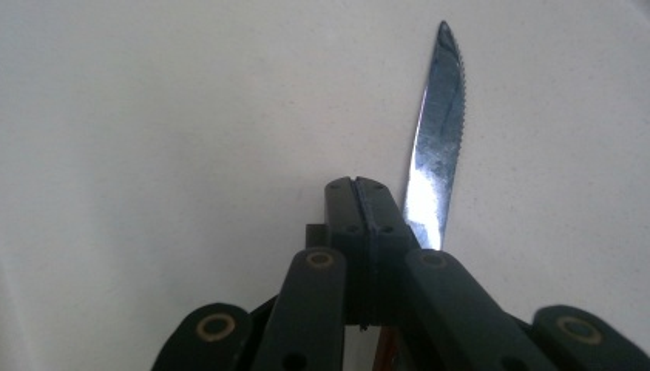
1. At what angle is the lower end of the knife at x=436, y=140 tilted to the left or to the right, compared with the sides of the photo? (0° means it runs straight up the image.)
to the left by 8 degrees
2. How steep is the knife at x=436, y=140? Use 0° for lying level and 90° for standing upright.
2 degrees
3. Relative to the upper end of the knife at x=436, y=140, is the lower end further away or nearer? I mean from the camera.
nearer
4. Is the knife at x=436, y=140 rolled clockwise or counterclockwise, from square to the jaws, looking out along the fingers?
clockwise
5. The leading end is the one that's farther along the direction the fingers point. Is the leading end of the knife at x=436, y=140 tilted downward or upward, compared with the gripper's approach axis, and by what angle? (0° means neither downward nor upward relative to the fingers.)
upward by 64 degrees
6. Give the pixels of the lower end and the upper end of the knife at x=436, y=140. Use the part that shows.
x=420, y=246 and x=453, y=22
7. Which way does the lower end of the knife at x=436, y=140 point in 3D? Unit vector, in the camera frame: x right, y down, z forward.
[-0.19, 0.97, -0.15]
